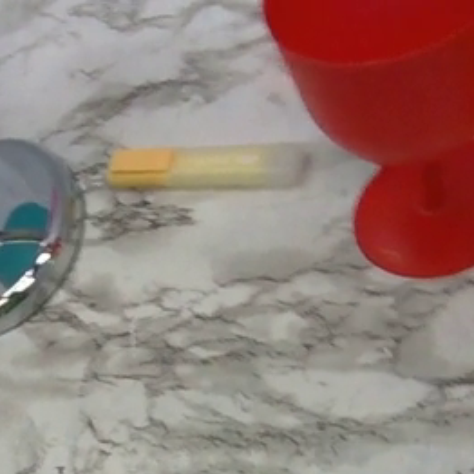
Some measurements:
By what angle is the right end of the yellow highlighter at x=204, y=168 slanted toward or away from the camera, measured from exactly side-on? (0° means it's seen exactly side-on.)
19° toward

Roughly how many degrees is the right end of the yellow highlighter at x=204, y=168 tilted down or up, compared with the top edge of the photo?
2° up

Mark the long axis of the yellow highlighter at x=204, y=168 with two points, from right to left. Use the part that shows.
x=308, y=165 and x=107, y=171

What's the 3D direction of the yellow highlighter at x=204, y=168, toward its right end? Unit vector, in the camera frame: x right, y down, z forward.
x=0.96, y=0.06, z=-0.27

